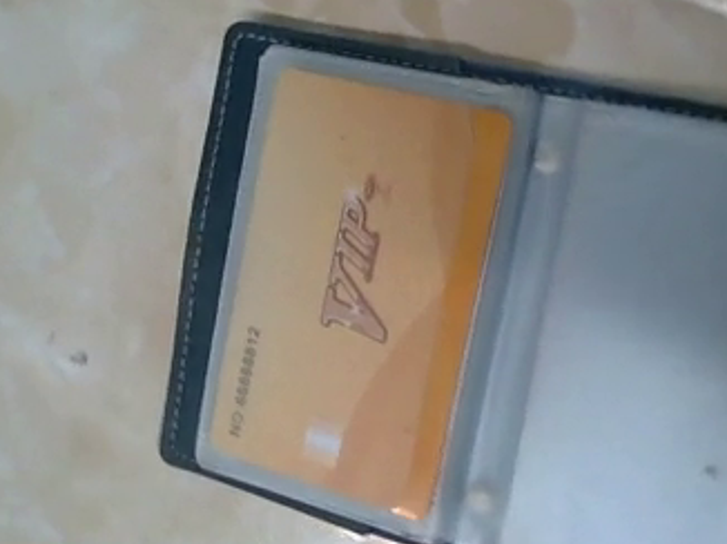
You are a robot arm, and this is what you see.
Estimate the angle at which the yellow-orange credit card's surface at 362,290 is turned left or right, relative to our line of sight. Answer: left by 29°
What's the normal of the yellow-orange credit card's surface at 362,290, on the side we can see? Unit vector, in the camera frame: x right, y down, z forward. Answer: x=-0.48, y=0.03, z=-0.88
